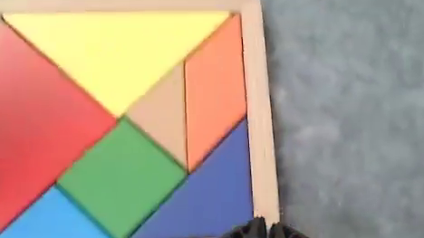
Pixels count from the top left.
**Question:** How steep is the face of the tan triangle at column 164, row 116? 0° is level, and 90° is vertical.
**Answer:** 1°

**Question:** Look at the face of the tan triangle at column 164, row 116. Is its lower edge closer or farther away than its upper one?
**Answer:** closer

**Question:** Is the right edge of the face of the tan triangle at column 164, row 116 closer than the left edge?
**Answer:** yes

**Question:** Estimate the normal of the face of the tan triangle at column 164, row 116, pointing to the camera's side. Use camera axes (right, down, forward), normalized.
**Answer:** x=-0.08, y=-0.38, z=-0.92

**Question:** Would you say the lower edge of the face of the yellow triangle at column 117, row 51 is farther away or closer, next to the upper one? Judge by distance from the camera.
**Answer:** closer

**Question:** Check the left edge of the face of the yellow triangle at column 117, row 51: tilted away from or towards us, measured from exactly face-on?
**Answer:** away from us

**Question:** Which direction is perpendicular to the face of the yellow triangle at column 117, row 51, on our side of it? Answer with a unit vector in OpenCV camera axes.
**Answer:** x=-0.08, y=-0.39, z=-0.92

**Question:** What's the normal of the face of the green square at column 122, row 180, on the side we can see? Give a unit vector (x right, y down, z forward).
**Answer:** x=-0.09, y=-0.38, z=-0.92

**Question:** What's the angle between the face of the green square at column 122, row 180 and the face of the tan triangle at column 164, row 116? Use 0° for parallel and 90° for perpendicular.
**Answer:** 0°

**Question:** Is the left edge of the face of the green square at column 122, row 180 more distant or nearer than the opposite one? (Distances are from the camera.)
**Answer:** more distant

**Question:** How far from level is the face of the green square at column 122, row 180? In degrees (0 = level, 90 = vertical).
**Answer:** 1°

